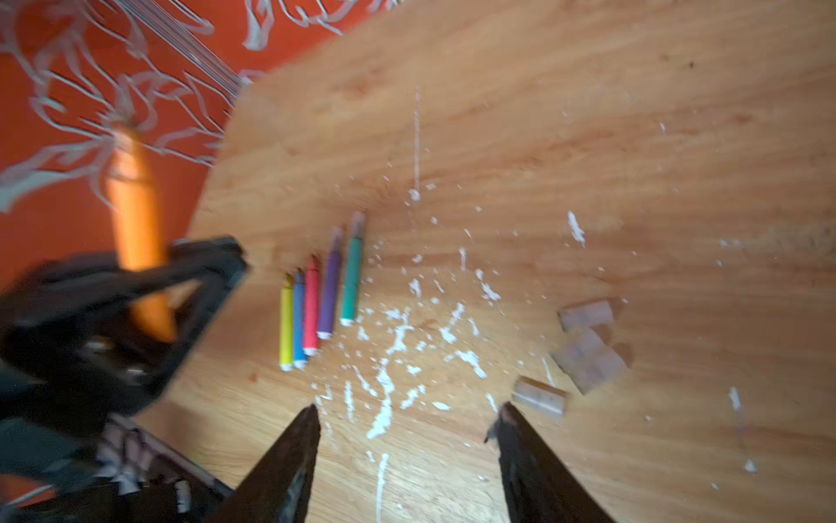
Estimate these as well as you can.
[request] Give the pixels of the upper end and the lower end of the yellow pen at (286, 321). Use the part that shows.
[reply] (286, 273) and (286, 371)
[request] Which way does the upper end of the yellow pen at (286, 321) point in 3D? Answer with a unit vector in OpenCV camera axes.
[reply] (-0.20, -0.87, 0.44)
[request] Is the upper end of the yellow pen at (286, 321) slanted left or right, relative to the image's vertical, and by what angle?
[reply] 1 degree right
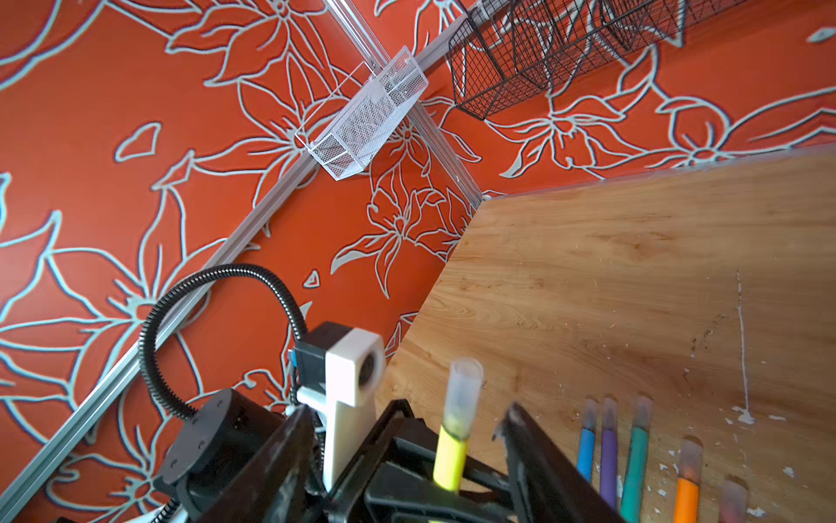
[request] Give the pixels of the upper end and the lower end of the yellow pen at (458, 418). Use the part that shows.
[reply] (469, 357) and (445, 489)
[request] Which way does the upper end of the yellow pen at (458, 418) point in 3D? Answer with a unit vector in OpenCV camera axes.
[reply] (0.10, -0.93, -0.36)
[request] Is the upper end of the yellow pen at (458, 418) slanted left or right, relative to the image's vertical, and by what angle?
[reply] 11 degrees right
